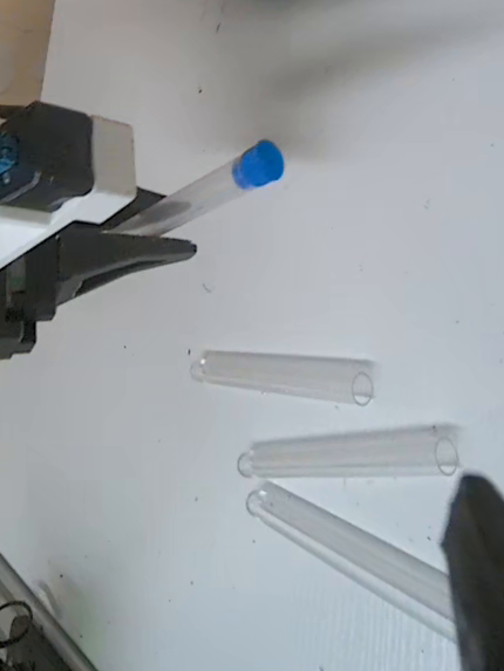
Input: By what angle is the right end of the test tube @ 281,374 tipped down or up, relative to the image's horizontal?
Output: 7° down
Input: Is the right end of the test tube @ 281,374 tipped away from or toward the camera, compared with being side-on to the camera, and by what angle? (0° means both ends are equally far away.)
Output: 49° toward the camera
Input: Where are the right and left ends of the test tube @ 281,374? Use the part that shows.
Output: 373,385 and 191,363
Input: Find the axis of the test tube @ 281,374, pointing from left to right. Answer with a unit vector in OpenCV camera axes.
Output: [0.64, 0.03, -0.77]
